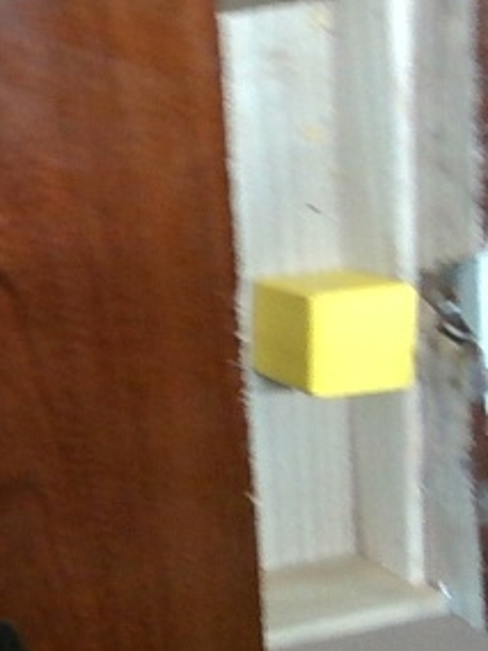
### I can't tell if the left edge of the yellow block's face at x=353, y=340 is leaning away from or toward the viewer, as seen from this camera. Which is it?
toward the viewer

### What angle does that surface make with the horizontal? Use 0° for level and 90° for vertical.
2 degrees

